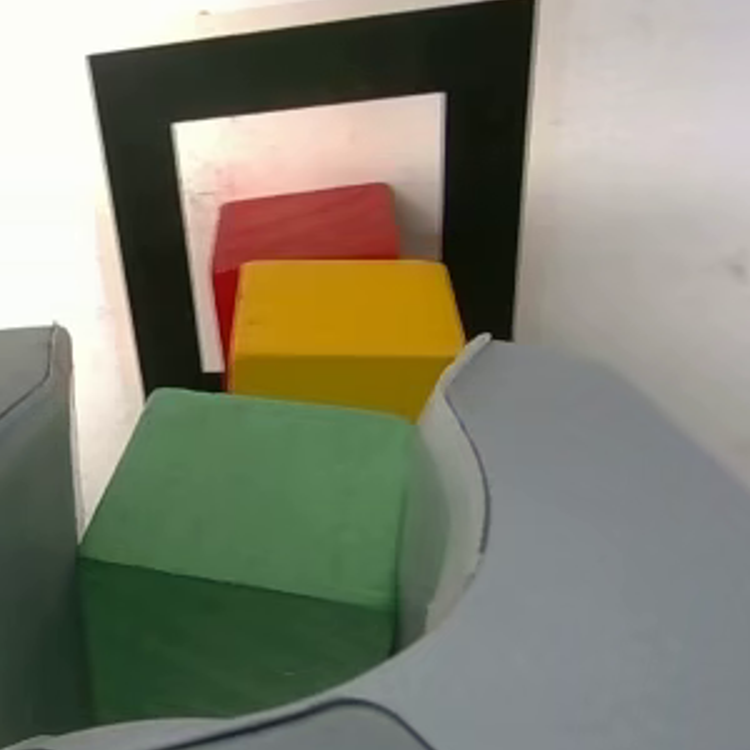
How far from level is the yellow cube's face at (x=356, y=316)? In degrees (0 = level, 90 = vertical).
90°.
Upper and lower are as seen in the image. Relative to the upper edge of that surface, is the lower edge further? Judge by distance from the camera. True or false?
False.
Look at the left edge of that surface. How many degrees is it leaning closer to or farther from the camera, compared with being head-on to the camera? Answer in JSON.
{"direction": "closer", "degrees": 4}
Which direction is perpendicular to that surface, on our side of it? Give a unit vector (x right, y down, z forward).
x=0.05, y=-0.84, z=-0.53
